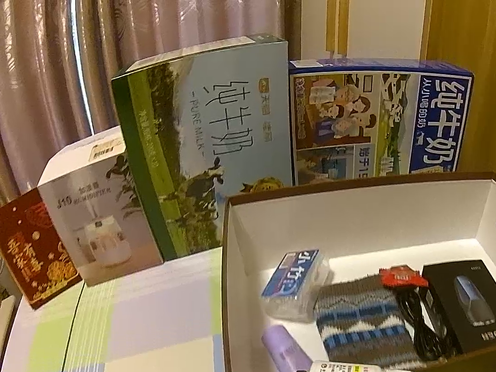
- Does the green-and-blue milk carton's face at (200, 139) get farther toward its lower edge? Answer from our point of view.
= yes
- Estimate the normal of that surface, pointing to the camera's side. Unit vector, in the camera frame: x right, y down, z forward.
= (0.17, 0.47, -0.86)
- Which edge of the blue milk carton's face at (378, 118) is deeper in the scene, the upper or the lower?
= lower
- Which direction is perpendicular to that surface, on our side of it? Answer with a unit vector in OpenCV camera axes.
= (0.04, 0.46, -0.89)
